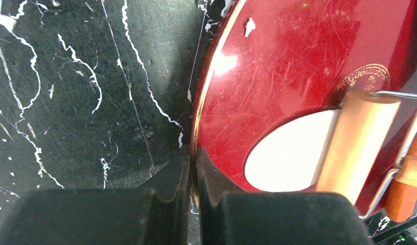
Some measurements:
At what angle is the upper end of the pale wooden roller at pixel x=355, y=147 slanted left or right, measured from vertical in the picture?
Right by 23 degrees
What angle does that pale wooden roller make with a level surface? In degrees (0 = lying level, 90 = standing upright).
2 degrees
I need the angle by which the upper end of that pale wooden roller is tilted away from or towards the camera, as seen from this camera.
Towards the camera by 29 degrees
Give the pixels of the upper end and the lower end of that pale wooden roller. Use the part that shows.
x=377, y=93 and x=333, y=198
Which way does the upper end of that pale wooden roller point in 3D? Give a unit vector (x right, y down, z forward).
(0.02, -0.88, -0.47)
